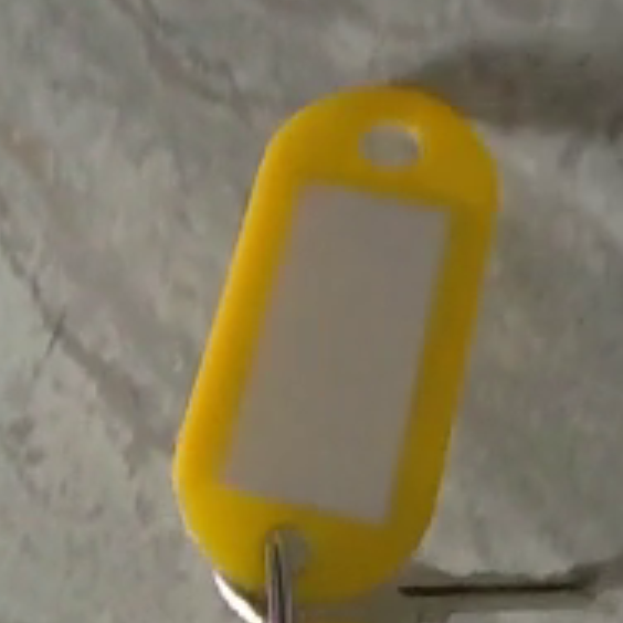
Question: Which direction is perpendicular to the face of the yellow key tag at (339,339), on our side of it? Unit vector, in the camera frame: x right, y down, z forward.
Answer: (0.05, -0.28, -0.96)

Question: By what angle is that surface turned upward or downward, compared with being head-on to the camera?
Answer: Upward by 15°

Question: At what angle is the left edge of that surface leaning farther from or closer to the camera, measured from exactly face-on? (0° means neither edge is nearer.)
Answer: Closer to the camera by 4°

